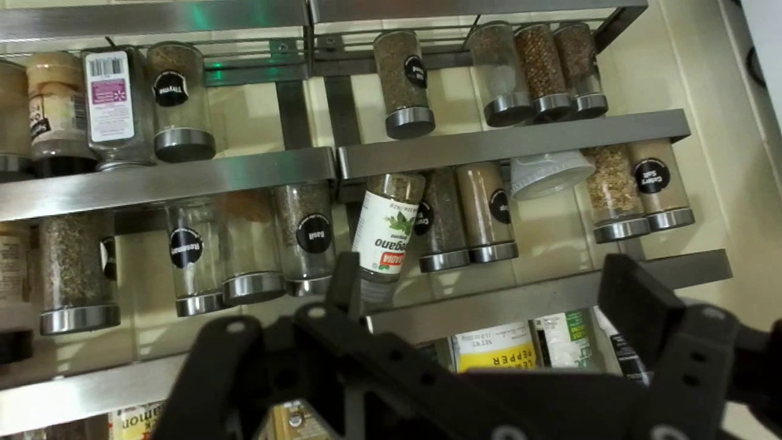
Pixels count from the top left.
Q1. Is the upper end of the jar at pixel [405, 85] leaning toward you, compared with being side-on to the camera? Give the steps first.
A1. Ends: upper [398, 30]; lower [412, 137]
Axis, lower to upper (right, down, forward): (-0.12, -0.98, 0.15)
Result: nope

